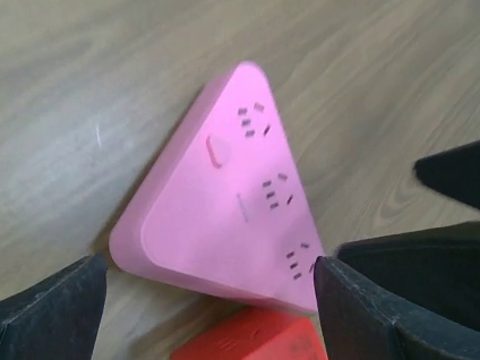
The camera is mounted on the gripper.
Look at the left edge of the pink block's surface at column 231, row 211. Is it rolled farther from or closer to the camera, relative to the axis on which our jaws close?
Closer.
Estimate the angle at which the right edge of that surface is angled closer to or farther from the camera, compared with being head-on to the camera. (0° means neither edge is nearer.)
Farther by 41°.
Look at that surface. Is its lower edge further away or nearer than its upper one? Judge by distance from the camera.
Nearer.
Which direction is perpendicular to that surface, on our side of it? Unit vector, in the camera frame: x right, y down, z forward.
[0.66, -0.22, -0.72]
